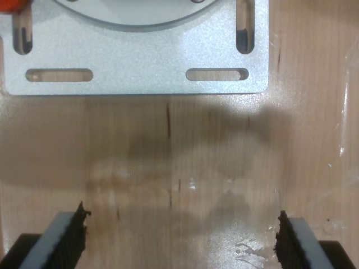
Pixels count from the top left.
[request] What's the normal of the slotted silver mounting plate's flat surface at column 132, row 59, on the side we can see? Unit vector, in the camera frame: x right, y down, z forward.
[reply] x=0.02, y=0.11, z=-0.99
